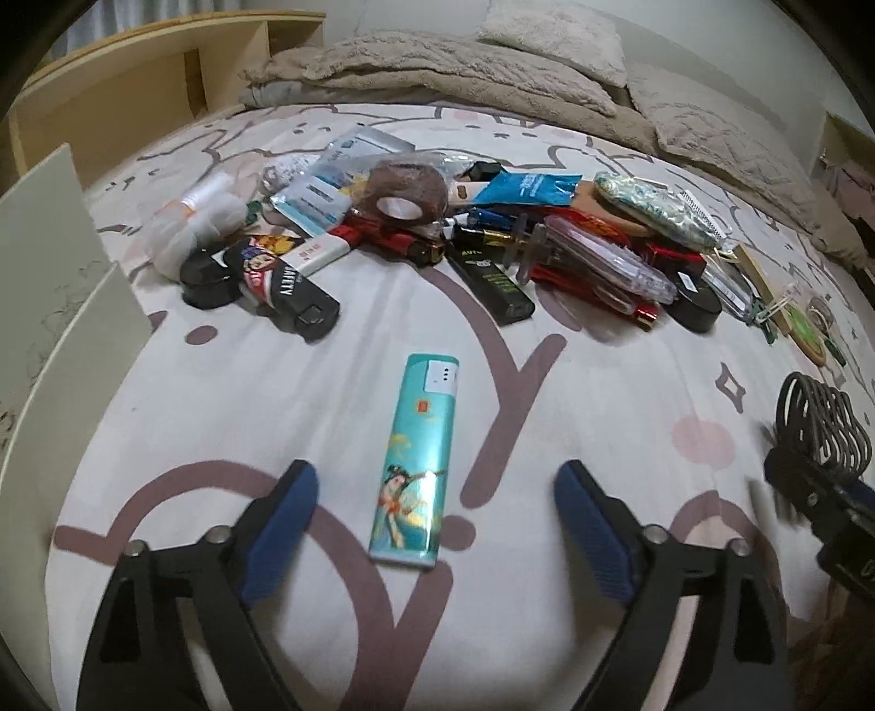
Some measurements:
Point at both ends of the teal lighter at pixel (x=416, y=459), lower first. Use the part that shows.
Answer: (x=401, y=565) and (x=431, y=353)
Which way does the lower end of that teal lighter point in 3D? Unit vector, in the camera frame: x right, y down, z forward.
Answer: [-0.09, 0.75, -0.65]
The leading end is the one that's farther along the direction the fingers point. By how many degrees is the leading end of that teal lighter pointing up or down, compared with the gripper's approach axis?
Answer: Up by 37 degrees.
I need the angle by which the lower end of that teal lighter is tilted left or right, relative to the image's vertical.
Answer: Left by 8 degrees.
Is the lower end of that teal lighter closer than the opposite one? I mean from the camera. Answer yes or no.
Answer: Yes.
